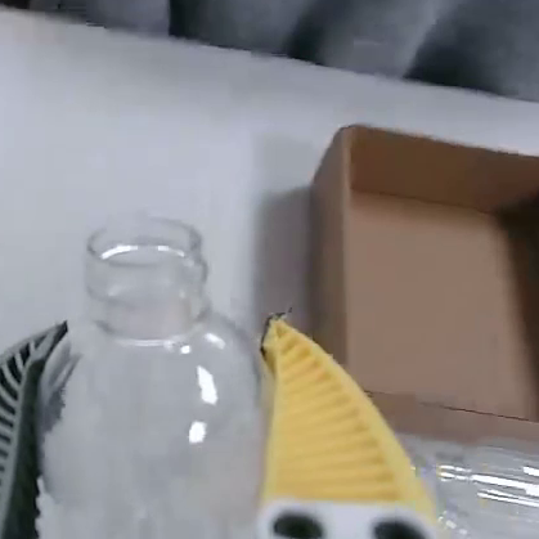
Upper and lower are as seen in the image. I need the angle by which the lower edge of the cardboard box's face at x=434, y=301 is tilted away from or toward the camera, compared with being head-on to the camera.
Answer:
Toward by 28 degrees.
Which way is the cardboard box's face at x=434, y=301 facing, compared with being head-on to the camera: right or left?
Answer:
Right.
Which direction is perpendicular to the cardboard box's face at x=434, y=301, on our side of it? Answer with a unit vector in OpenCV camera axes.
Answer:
(0.28, -0.44, -0.85)
